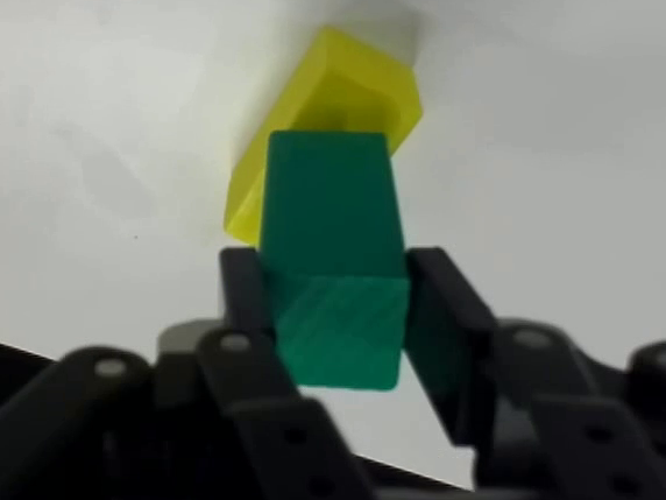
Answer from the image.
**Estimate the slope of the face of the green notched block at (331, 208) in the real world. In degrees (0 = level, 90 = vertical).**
90 degrees

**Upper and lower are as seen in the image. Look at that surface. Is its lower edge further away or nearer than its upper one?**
nearer

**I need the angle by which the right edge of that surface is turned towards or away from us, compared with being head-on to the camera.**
5 degrees away

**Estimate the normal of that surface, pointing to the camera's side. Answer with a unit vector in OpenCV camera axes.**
(0.05, -0.80, -0.59)

